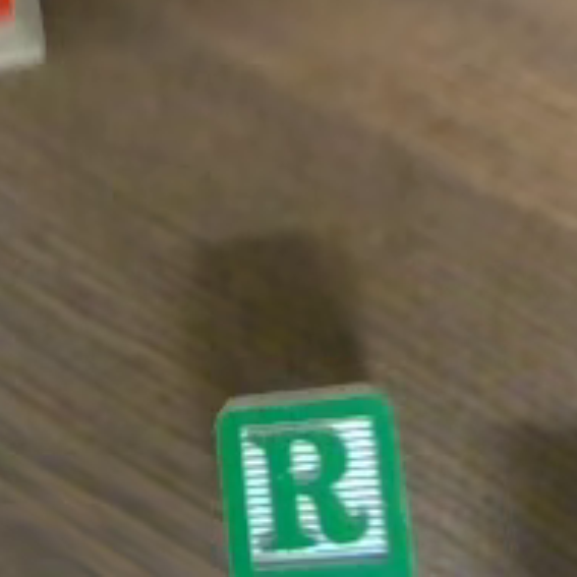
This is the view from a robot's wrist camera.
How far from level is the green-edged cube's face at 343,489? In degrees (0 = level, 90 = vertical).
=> 0°
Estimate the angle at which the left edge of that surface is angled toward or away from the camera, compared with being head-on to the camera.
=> Toward by 4°
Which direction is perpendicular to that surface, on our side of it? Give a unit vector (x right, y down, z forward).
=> [0.02, -0.05, -1.00]
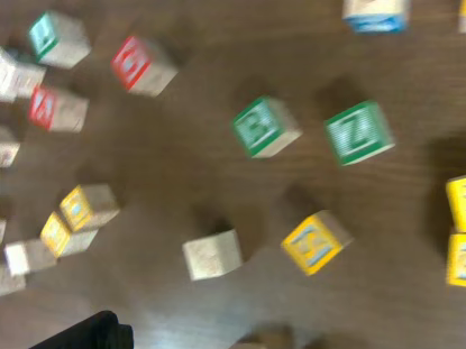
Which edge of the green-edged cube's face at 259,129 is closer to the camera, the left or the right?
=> Right
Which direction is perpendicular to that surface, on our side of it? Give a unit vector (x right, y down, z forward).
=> [-0.56, 0.08, -0.83]
